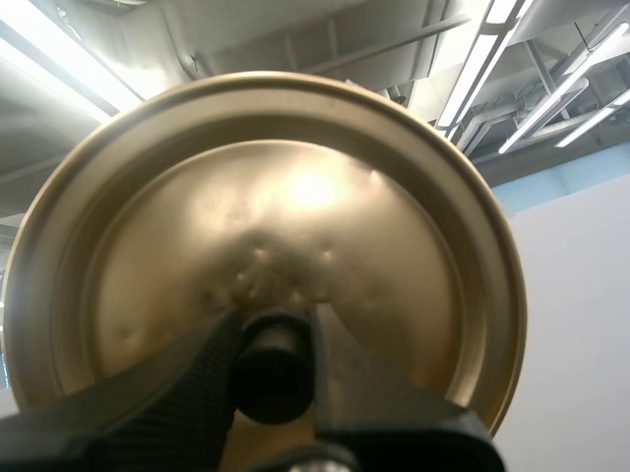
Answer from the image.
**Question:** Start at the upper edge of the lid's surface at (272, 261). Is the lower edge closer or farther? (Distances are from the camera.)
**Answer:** Farther.

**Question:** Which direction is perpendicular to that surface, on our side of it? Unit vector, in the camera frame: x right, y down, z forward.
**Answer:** (0.02, 0.08, -1.00)

